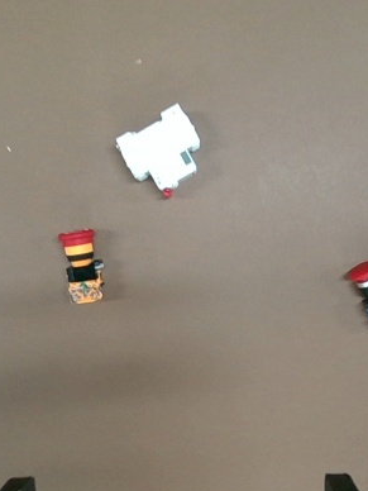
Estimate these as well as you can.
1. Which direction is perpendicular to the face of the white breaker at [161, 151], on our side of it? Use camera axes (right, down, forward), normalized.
(-0.01, 0.05, -1.00)
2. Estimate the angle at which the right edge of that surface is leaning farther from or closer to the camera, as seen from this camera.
Closer by 3 degrees
